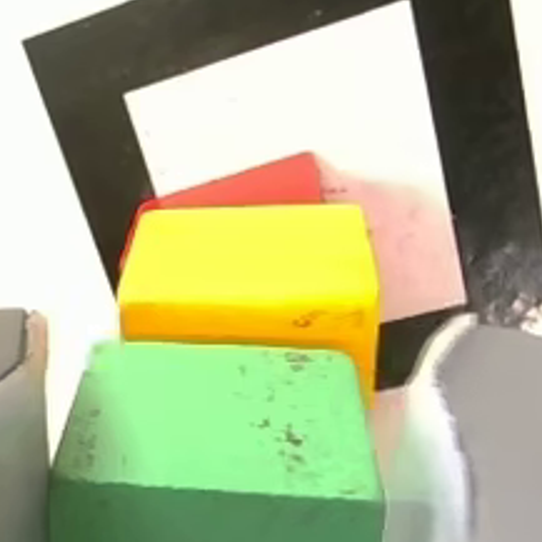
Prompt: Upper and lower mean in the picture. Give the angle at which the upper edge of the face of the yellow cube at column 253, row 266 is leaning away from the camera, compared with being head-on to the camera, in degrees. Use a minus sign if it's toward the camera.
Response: 63

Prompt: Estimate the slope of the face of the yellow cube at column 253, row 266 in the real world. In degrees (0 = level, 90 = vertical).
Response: 86 degrees

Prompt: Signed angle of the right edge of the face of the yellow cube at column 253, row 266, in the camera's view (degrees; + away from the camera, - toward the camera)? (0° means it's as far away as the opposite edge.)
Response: -2

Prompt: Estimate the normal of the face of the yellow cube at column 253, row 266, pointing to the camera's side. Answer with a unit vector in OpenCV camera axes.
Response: (0.00, -0.89, -0.45)

